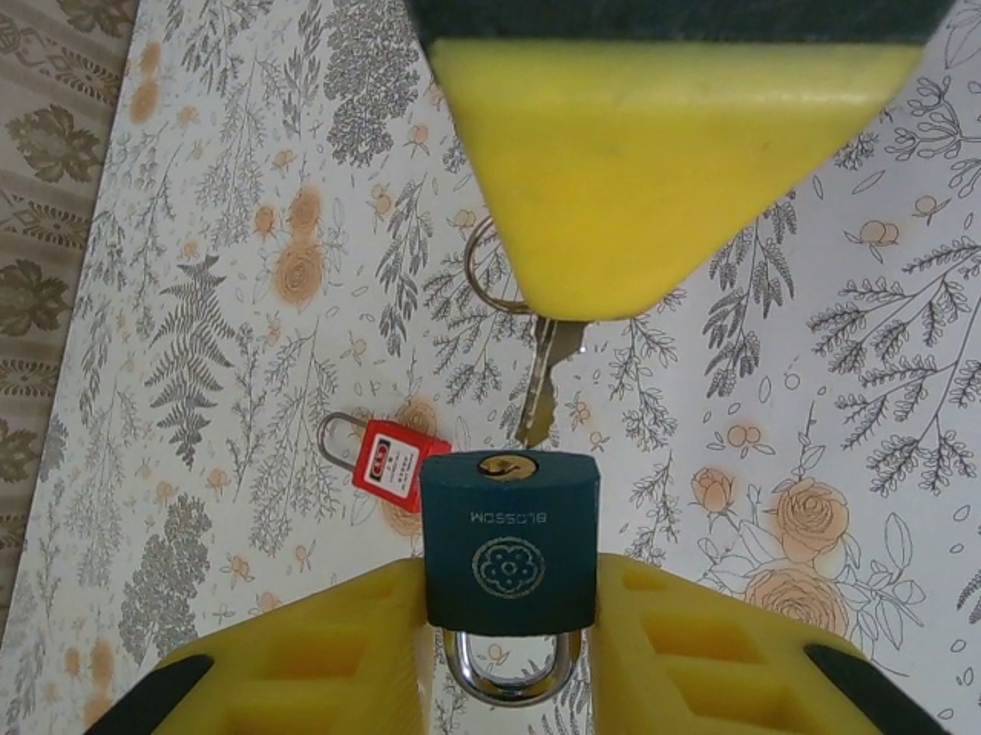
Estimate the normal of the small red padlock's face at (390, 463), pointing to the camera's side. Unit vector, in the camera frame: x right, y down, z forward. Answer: (-0.46, -0.13, -0.88)
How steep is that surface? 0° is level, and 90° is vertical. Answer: 1°.
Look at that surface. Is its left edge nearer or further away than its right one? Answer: Further away.
